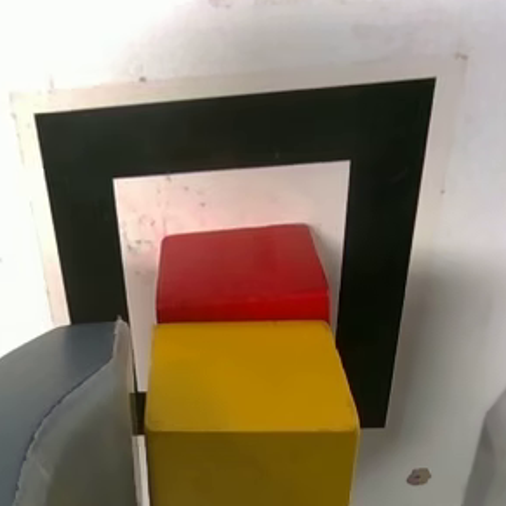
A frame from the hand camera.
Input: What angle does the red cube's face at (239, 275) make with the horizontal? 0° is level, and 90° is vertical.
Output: 88 deg
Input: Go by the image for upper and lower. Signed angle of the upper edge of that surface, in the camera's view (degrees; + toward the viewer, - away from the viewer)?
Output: -61
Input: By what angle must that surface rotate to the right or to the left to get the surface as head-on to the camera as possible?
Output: Turn it right by 7 deg
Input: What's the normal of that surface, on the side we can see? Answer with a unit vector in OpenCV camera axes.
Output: x=-0.05, y=-0.89, z=-0.46
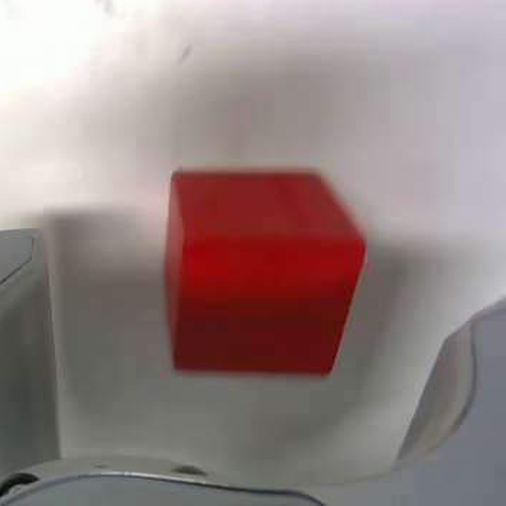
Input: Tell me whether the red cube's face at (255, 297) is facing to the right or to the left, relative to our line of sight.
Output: Right
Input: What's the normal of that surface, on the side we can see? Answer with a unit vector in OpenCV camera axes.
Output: x=0.19, y=0.48, z=-0.86
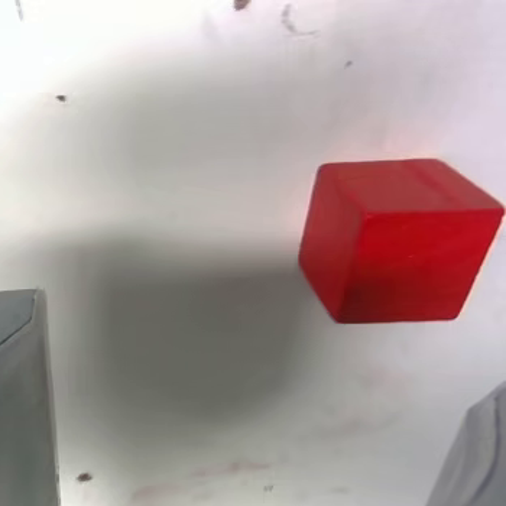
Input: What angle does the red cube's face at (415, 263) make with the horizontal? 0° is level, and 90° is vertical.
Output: 1 deg
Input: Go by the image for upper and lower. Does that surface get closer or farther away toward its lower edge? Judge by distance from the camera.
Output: Farther away
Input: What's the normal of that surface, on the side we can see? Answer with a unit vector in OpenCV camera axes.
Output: x=0.24, y=0.47, z=-0.85
